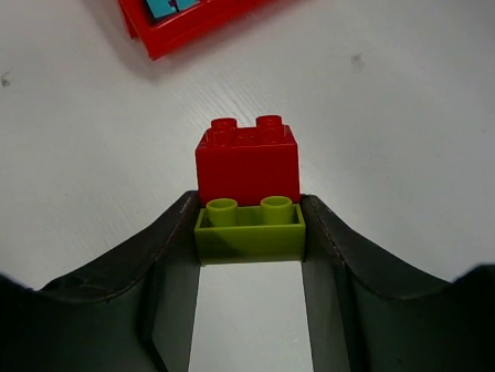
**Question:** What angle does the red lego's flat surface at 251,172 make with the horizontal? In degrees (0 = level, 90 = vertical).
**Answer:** 34 degrees

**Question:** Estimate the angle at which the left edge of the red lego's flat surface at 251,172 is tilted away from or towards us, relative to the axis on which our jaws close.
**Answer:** 0 degrees

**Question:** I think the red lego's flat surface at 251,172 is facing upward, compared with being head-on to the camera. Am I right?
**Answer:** No

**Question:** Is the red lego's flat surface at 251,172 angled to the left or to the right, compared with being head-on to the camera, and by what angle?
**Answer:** Left by 1 degree

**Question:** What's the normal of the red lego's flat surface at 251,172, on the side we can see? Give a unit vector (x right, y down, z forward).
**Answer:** [-0.03, 0.25, -0.97]

